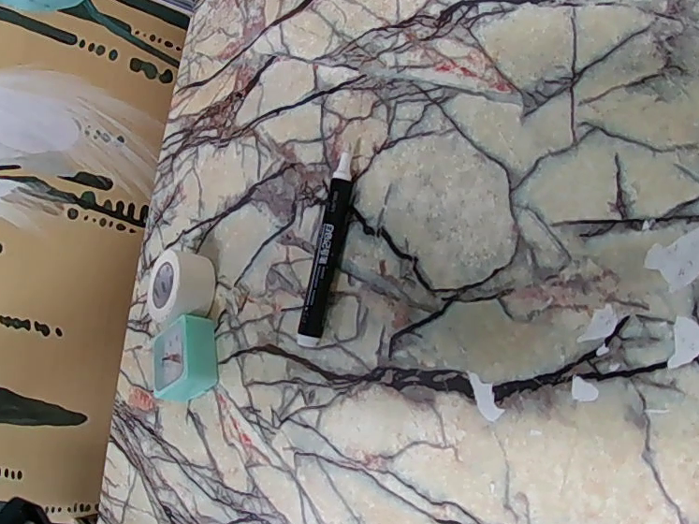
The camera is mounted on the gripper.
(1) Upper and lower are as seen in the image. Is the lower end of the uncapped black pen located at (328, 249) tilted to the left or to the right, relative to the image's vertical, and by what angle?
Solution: Left by 12°.
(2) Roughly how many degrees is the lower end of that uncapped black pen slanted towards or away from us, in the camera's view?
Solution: Towards by 4°.
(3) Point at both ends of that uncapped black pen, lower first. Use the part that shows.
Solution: (307, 346) and (348, 152)
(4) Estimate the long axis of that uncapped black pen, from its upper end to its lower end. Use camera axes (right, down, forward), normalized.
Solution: x=-0.20, y=0.98, z=-0.06
